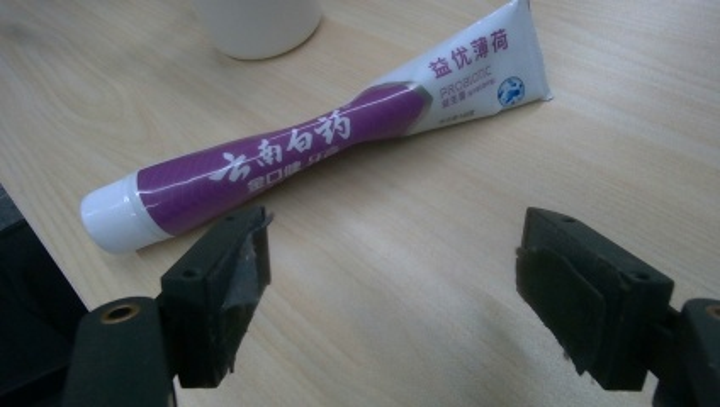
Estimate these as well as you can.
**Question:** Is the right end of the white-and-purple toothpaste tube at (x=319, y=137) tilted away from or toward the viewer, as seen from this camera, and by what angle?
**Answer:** away from the viewer by 5 degrees

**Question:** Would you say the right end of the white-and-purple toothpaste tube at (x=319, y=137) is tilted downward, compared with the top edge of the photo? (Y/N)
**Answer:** N

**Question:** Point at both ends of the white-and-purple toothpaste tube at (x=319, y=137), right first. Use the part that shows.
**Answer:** (x=540, y=45) and (x=90, y=234)

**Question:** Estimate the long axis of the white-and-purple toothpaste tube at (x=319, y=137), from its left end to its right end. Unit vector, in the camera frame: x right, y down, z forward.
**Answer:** [0.91, -0.40, 0.09]

